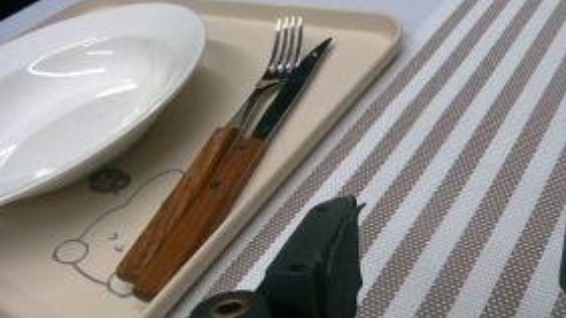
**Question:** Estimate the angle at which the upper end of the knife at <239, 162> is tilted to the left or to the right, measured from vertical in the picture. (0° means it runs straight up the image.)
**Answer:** 35° right.

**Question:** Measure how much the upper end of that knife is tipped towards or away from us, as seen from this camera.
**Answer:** 37° away.

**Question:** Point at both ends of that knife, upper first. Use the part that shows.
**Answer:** <329, 37> and <143, 299>

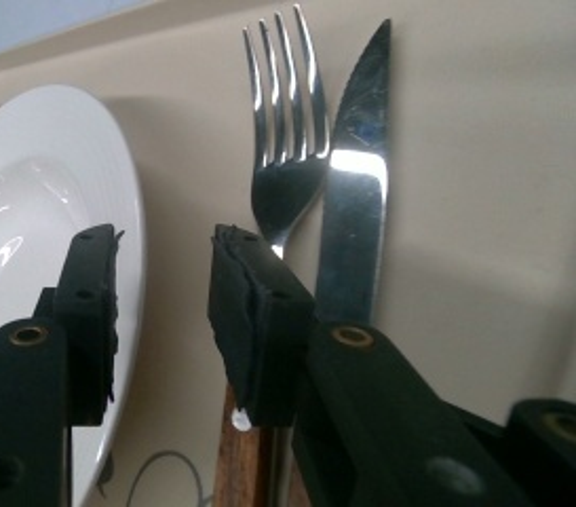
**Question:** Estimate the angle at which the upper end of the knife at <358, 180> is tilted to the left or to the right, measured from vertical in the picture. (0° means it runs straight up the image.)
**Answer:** 5° right.

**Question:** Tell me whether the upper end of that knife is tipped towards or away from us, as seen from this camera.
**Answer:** Away.

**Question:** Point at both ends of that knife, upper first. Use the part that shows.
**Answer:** <370, 23> and <347, 322>

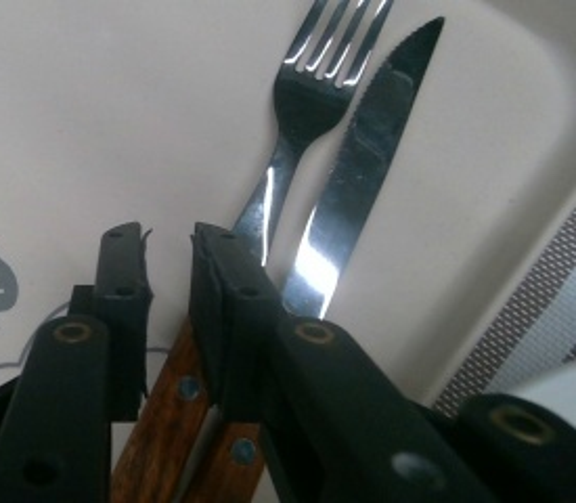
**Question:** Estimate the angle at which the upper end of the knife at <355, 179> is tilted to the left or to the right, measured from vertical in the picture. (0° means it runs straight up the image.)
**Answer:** 23° right.

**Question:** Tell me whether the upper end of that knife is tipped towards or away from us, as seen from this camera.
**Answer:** Away.

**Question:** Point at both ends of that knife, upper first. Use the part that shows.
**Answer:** <424, 15> and <298, 315>

